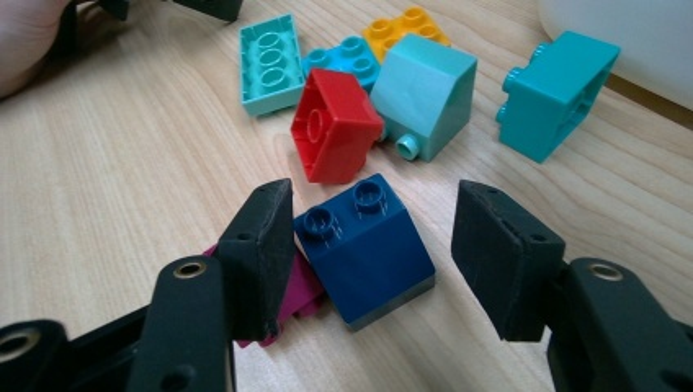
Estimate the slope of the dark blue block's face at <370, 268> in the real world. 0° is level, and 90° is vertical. 44 deg.
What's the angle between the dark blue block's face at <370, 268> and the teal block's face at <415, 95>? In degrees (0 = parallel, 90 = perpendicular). 45 deg.
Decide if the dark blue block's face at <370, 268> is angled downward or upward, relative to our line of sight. Down.
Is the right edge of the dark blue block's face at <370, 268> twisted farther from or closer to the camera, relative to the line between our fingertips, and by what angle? 8 deg farther.
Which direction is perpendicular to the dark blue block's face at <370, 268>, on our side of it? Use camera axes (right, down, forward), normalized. (0.14, 0.14, -0.98)
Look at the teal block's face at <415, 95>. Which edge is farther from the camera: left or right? Left.
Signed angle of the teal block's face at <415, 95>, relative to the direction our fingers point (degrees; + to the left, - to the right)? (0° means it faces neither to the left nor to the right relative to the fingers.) 38
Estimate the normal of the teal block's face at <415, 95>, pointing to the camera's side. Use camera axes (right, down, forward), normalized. (-0.60, 0.13, -0.79)
